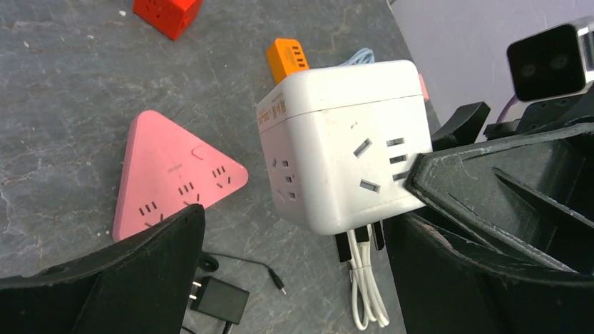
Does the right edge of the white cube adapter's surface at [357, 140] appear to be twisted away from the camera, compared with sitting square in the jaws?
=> Yep
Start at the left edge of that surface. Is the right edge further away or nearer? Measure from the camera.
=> Further away
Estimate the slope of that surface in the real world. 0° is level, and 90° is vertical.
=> 27°
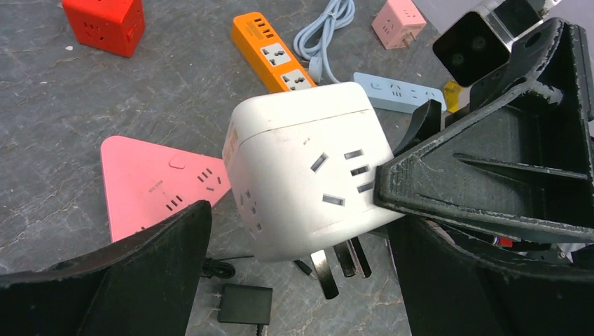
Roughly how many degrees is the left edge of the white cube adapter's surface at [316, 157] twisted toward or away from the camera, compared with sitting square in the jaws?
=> Toward by 16°
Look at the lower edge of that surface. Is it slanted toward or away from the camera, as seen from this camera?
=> Toward
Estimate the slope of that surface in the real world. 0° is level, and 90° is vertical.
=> 9°
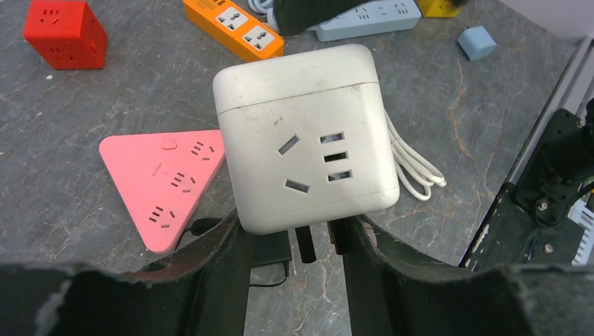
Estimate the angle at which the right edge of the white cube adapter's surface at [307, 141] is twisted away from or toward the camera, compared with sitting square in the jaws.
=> Away by 2°
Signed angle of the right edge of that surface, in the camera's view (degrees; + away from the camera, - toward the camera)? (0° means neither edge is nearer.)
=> 3
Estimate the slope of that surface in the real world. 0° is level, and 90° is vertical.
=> 22°
